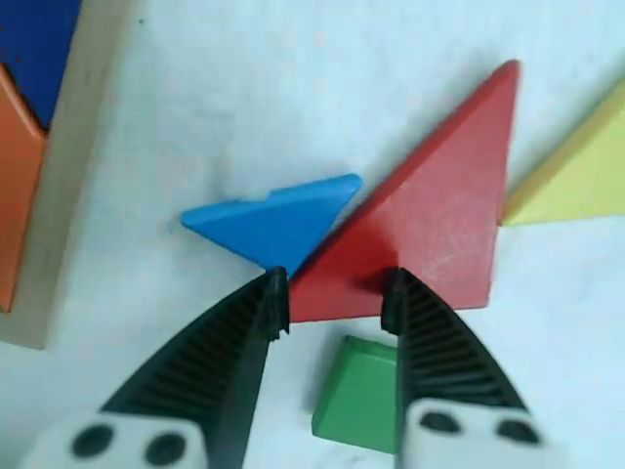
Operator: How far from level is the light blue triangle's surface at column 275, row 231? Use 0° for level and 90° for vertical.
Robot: 3 degrees
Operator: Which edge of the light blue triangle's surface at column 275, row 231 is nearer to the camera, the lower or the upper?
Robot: upper
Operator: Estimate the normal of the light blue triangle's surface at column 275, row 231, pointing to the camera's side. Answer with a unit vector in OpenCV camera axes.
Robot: [0.04, 0.36, -0.93]
